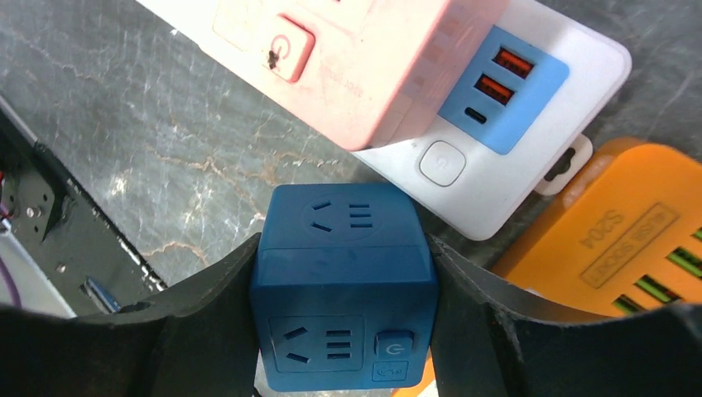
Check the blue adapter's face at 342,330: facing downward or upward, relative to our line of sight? Downward
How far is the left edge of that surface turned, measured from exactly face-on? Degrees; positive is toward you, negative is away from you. 2
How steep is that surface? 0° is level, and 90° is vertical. 33 degrees
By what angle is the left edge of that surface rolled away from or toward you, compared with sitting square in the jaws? Toward me by 2 degrees
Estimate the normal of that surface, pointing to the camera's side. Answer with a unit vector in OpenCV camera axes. (0.04, 0.52, -0.85)
